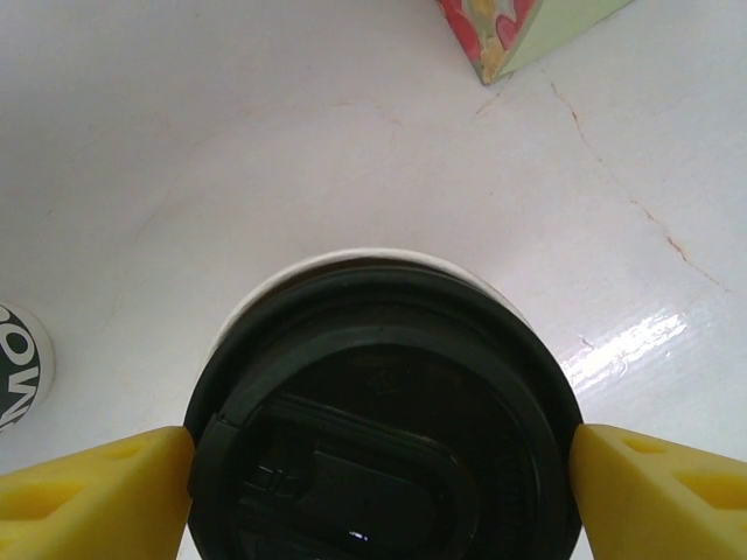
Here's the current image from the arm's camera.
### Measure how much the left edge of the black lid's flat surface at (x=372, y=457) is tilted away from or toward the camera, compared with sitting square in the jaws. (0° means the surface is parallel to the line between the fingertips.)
Toward by 1 deg

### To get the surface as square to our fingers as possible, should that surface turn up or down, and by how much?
Turn it down by 22 deg

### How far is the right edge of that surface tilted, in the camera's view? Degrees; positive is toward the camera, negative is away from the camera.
0

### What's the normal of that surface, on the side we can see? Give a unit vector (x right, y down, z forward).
(0.01, 0.06, -1.00)

